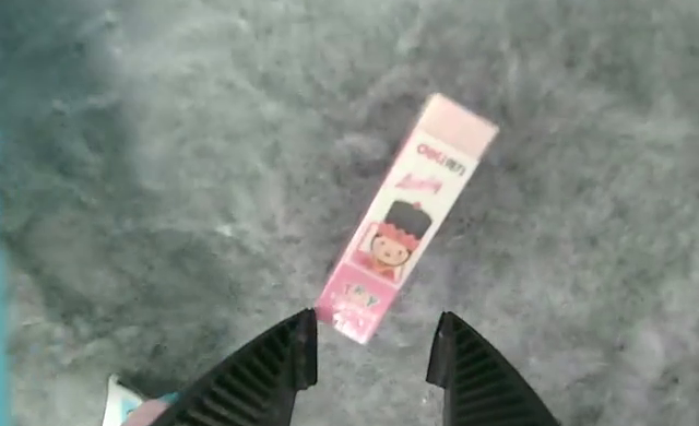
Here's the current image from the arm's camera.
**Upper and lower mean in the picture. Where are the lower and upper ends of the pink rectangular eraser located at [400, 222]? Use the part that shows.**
[339, 331] and [464, 108]

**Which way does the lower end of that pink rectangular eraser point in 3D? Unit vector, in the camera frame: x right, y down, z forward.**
[-0.45, 0.86, 0.25]

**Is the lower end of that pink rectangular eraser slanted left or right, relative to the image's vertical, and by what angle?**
Left by 29 deg.

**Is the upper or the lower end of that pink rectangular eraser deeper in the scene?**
Lower.

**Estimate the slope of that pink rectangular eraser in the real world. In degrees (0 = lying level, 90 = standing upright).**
0 deg.

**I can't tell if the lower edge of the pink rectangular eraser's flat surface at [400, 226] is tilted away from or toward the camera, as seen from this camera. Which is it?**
Away.

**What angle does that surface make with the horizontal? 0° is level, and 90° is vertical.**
1 deg.

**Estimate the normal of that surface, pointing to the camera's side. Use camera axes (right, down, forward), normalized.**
[-0.10, 0.22, -0.97]

